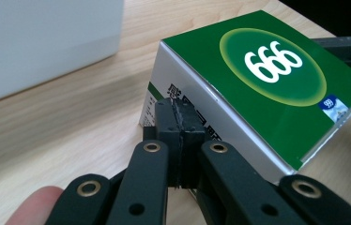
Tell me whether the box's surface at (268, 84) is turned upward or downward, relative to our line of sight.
upward

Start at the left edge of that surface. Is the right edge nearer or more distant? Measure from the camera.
more distant

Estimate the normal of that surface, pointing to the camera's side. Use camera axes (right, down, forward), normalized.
[0.22, -0.54, -0.81]

